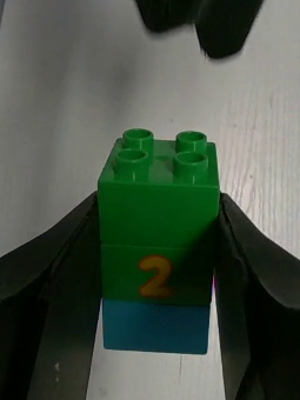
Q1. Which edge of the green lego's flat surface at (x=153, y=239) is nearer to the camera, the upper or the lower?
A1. upper

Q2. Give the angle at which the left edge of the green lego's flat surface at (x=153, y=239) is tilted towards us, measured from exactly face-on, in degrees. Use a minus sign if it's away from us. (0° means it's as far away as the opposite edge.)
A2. -8

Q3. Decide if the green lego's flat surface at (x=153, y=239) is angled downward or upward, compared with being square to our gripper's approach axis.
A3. up

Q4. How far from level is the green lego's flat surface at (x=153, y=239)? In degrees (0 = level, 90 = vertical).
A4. 38 deg

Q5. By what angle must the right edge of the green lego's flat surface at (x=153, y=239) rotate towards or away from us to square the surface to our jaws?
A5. turn it 3 deg away from us

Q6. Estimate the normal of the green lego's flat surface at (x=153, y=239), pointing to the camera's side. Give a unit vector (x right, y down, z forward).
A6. (-0.12, 0.51, -0.85)

